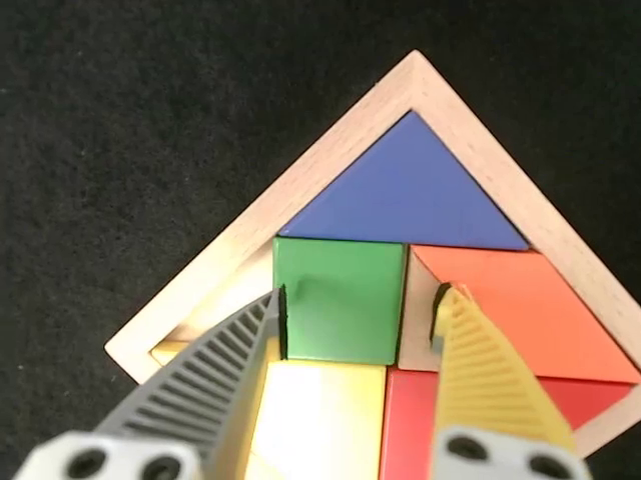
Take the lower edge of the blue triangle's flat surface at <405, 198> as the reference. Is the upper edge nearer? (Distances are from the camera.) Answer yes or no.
yes
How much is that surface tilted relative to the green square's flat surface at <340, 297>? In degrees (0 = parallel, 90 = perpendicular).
2°
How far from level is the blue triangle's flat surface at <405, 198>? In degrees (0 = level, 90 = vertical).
0°
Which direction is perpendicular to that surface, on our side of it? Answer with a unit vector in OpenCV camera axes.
x=-0.05, y=0.24, z=-0.97
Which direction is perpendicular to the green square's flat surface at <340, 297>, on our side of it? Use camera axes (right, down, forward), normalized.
x=-0.03, y=0.22, z=-0.98
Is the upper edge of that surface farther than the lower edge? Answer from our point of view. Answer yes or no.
no
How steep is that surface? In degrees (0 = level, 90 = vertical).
2°
